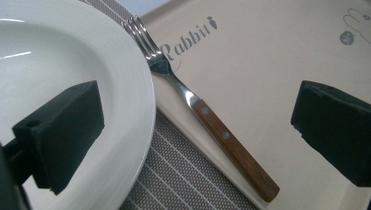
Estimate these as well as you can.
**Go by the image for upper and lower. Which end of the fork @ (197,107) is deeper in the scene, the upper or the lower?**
Upper.

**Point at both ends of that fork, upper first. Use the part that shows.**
(125,22) and (274,198)

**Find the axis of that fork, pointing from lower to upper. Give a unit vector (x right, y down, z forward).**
[-0.61, -0.74, 0.29]

